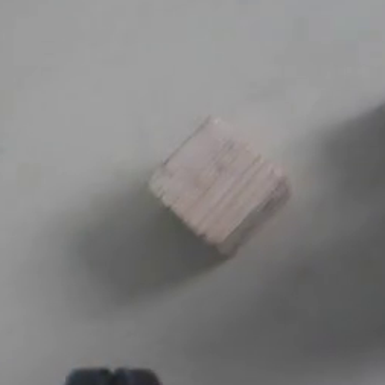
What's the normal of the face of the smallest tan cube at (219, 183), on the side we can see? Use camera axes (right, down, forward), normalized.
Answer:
(-0.17, -0.20, -0.97)
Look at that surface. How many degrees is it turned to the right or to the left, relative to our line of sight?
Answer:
left by 8 degrees
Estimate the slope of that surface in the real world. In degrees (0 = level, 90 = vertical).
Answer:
1 degree
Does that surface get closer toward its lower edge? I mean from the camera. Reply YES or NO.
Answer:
YES
